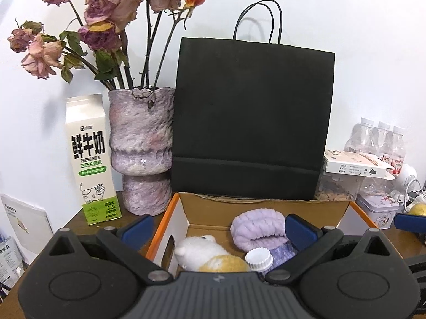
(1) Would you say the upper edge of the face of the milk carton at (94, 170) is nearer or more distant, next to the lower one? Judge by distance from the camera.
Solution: Nearer.
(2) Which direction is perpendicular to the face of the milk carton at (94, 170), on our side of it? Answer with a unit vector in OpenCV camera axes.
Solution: x=0.57, y=0.28, z=-0.78
